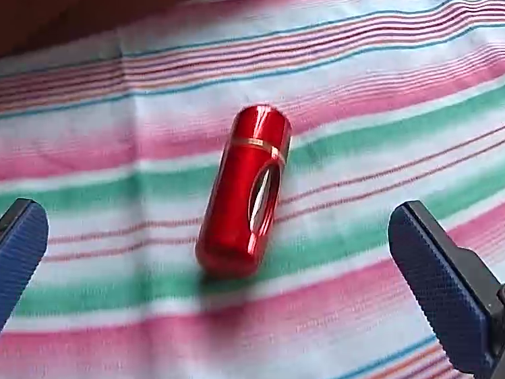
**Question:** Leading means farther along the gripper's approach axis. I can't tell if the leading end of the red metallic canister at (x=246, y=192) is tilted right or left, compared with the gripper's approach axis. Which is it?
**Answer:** right

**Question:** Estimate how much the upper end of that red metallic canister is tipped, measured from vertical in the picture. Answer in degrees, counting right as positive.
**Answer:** 15

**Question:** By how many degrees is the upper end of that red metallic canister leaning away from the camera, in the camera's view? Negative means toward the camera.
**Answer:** 26

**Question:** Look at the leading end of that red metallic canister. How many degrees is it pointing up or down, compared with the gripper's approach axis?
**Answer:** 35° up

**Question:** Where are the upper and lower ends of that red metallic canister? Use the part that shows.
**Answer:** (x=267, y=105) and (x=222, y=278)

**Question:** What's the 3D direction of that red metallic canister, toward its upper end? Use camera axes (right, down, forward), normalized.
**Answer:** [0.21, -0.88, 0.43]

